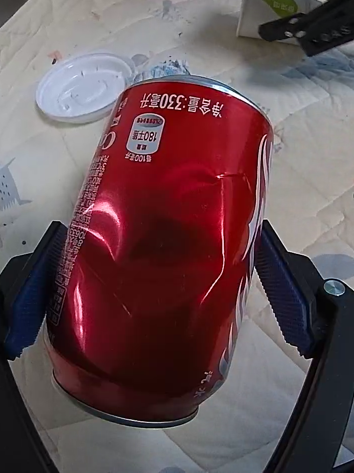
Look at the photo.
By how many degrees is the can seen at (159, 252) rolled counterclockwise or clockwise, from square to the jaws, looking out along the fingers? 16 degrees clockwise
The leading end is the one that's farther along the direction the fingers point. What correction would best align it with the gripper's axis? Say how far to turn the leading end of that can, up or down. turn it 49 degrees down
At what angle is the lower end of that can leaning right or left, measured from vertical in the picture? 13 degrees left
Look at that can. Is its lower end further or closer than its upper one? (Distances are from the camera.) closer
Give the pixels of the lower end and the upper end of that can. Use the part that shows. (118, 422) and (195, 76)
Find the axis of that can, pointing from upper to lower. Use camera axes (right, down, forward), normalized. [-0.20, 0.97, -0.16]
